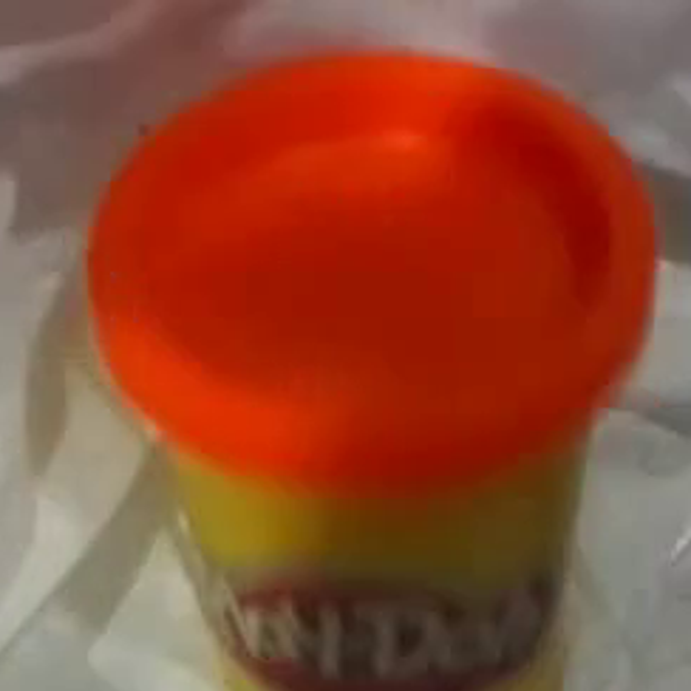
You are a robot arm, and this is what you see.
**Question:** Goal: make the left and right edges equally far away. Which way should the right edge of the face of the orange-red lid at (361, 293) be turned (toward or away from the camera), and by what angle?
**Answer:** Turn it toward the camera by 1°.

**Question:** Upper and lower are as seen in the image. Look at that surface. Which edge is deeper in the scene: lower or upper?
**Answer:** Upper.

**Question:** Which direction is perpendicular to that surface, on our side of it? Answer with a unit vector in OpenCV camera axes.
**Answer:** [0.01, -0.51, -0.86]

